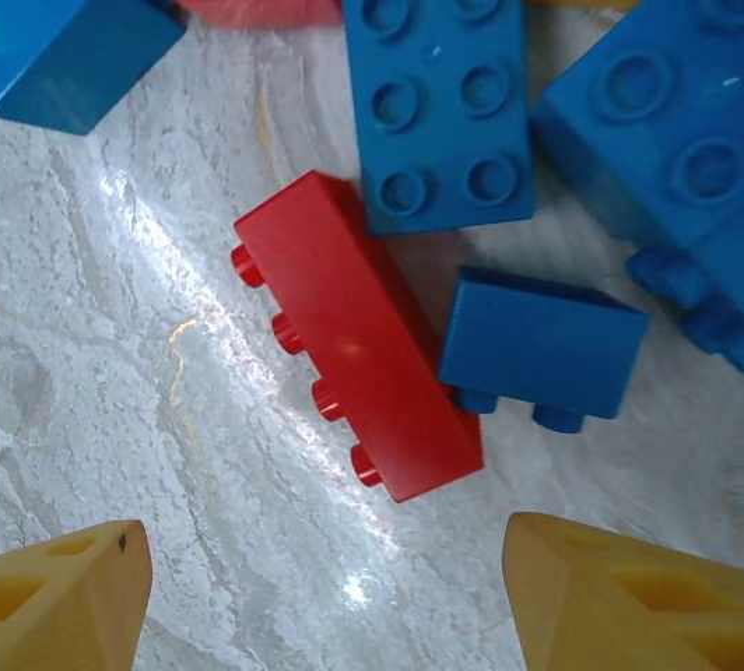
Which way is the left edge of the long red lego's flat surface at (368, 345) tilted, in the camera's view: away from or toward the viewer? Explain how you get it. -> Normal (right, down, forward): [-0.14, 0.21, -0.97]
Result: Away from the viewer
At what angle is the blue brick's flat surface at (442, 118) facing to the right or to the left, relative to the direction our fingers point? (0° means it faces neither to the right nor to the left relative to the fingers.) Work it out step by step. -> Normal (right, down, forward): [-0.17, 0.23, -0.96]
Fingers: [-0.09, -0.43, 0.90]
Result: To the left by 15°
